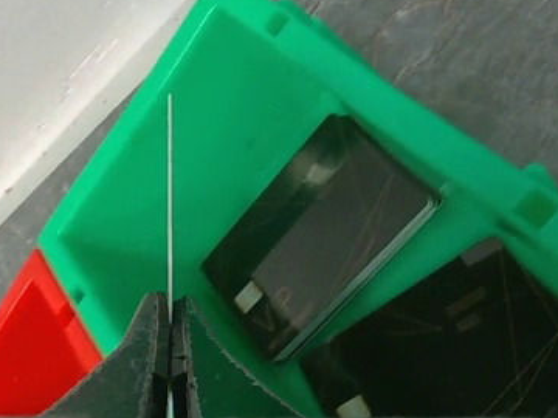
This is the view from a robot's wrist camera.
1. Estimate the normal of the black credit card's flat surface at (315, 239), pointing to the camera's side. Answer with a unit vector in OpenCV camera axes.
(-0.51, -0.21, -0.83)
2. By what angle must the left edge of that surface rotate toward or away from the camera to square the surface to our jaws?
Turn it 40° toward the camera.
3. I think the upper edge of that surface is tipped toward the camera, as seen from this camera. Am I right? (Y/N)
N
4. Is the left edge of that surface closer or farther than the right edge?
Farther.
